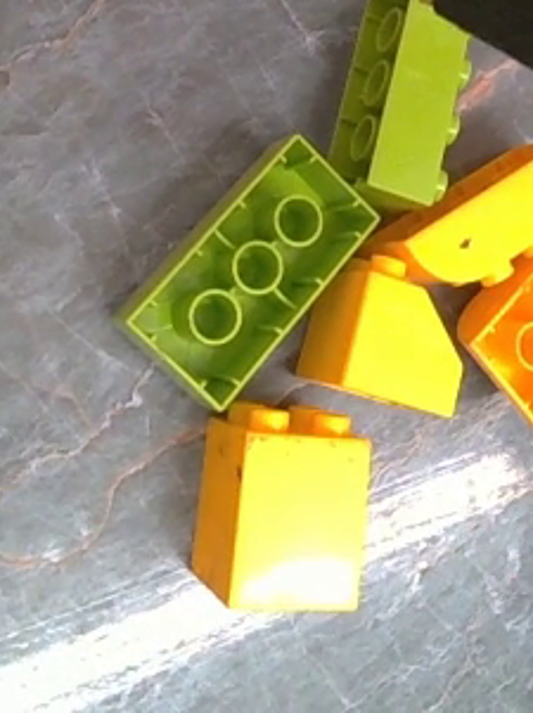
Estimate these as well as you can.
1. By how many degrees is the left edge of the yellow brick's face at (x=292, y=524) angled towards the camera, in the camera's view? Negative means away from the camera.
20
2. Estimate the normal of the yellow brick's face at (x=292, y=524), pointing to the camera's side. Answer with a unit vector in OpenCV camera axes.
(0.31, 0.07, -0.95)
